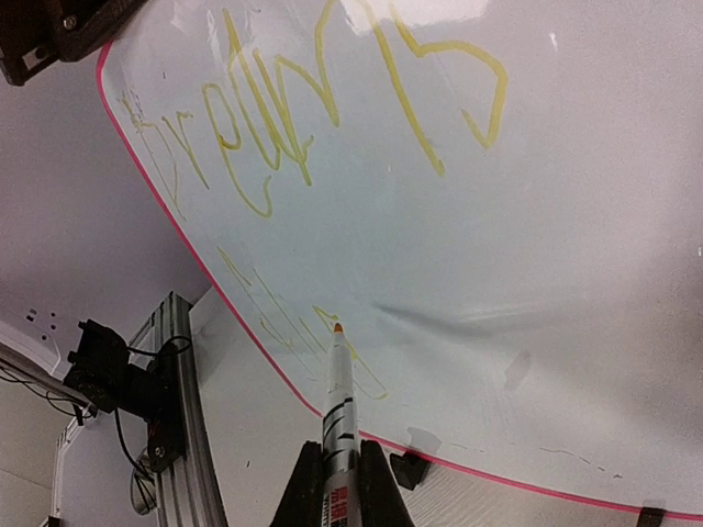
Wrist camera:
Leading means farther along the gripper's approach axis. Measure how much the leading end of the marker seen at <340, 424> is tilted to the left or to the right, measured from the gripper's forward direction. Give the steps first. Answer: Ends: upper <340, 323>; lower <340, 526>
Axis, lower to upper (right, down, forward): (-0.02, -0.42, 0.91)
Fingers: (-0.02, -0.45, 0.90)
Result: 0 degrees
